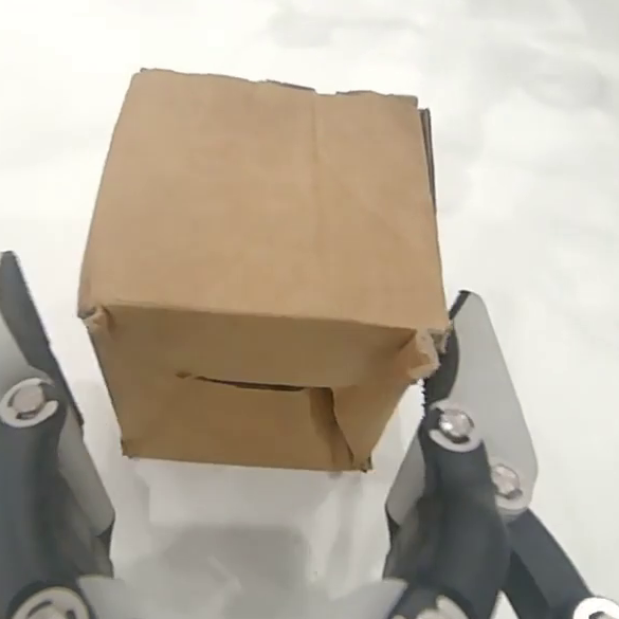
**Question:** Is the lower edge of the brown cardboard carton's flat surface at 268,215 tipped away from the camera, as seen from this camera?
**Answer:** no

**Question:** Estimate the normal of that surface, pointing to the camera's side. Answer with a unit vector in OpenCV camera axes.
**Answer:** [0.16, -0.56, -0.81]

